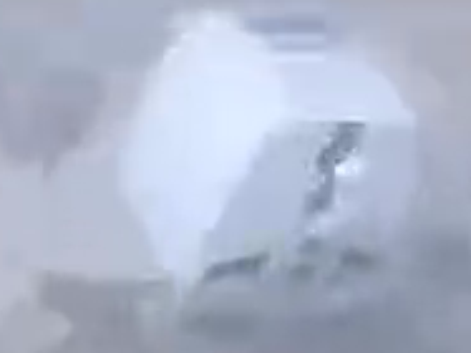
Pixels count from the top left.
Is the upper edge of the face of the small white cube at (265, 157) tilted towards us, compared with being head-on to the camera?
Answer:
Yes.
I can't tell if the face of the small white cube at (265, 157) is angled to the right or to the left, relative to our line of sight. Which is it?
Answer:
Right.
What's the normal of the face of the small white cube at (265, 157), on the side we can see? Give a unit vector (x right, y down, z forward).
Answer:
[0.49, 0.59, -0.64]
